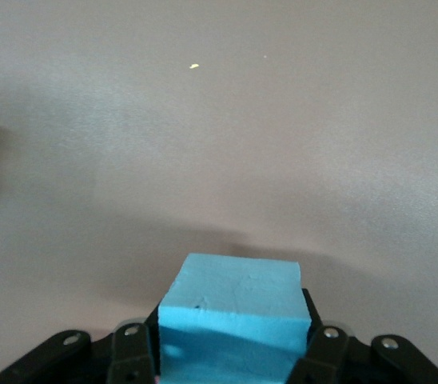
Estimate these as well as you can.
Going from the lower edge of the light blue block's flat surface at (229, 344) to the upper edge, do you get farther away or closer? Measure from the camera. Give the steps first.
Normal (right, down, forward): [-0.14, 0.10, -0.99]
Result: closer
